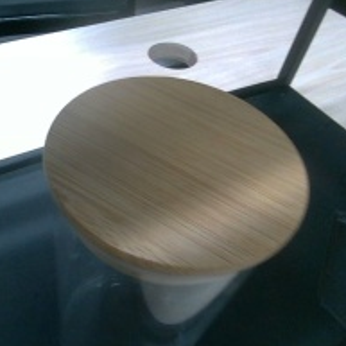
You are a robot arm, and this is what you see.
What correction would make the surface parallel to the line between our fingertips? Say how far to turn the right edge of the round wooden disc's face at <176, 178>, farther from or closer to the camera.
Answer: turn it 4° closer to the camera
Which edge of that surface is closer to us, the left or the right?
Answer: left
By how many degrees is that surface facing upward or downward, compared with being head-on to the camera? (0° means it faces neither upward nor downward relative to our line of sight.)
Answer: 42° up
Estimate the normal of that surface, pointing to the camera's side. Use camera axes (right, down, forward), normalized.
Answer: [0.20, -0.67, -0.72]
